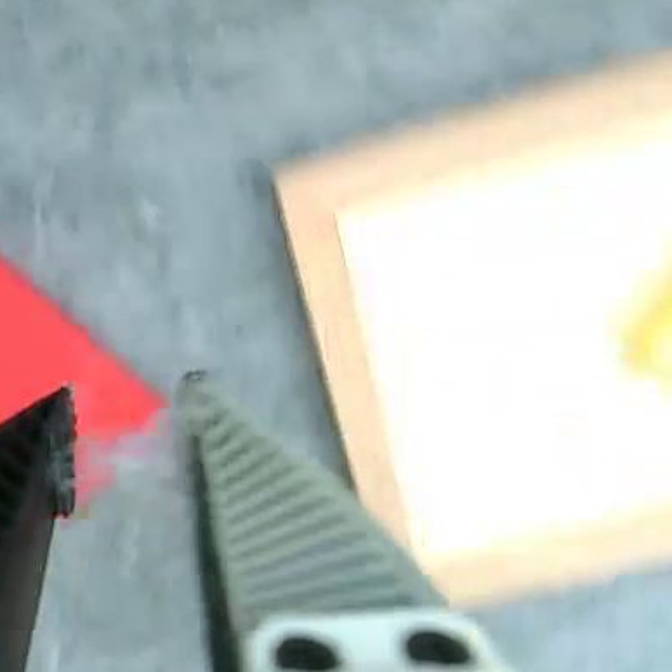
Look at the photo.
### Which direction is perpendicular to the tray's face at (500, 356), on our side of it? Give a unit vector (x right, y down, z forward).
(0.21, 0.49, -0.84)

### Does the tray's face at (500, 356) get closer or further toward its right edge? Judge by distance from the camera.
Further.

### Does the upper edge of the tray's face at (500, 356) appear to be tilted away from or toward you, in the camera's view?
Toward.

